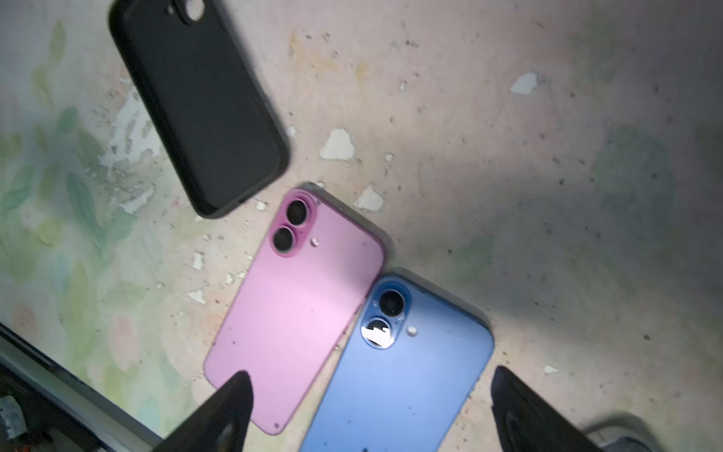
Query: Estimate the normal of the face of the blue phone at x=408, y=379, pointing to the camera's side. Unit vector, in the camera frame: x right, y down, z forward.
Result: x=-0.26, y=0.07, z=-0.96
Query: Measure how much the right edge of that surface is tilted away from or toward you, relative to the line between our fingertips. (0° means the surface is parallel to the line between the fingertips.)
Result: Toward me by 14°.
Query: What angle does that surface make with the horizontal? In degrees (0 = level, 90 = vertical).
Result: 1°.
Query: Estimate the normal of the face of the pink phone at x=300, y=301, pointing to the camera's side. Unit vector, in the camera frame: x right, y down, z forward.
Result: x=-0.24, y=0.11, z=-0.96
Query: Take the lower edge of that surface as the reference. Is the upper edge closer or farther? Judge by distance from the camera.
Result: Closer.
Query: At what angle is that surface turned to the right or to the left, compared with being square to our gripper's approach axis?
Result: To the left by 14°.
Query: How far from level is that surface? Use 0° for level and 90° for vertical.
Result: 3°.
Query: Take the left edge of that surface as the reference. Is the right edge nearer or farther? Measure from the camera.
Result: Nearer.
